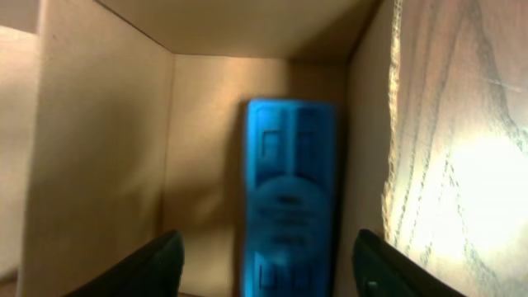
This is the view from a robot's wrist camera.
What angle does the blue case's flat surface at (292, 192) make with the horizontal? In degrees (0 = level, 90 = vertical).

2°

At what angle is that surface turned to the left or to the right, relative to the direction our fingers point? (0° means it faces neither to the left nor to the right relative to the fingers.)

left by 7°

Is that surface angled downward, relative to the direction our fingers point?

no

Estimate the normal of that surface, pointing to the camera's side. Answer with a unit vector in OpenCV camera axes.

[-0.11, 0.01, -0.99]

